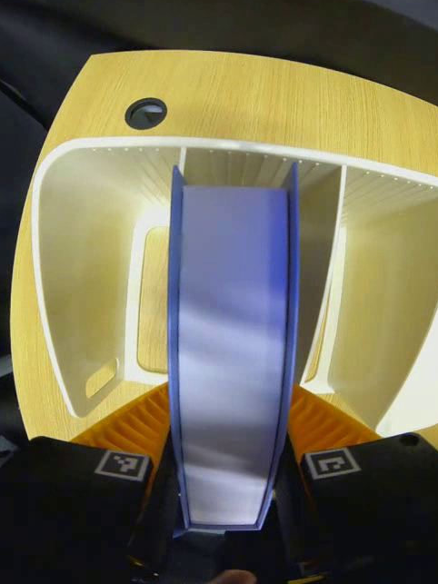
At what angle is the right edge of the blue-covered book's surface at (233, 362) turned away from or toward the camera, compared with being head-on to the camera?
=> 0°
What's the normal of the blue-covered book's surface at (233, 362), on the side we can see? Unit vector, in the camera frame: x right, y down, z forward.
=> (-0.04, 0.02, -1.00)
